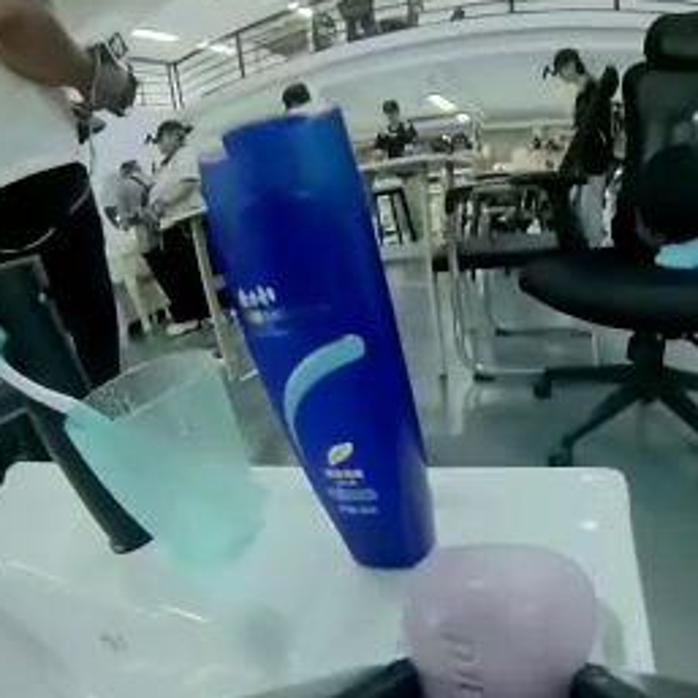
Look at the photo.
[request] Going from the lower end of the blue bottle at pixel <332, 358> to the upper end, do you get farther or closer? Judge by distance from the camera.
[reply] closer
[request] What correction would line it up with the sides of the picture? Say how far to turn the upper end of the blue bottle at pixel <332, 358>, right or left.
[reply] turn it right by 18 degrees
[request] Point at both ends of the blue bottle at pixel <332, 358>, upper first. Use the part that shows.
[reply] <266, 120> and <410, 566>
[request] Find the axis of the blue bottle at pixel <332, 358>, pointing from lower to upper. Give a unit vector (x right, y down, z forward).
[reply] x=-0.28, y=-0.92, z=-0.26
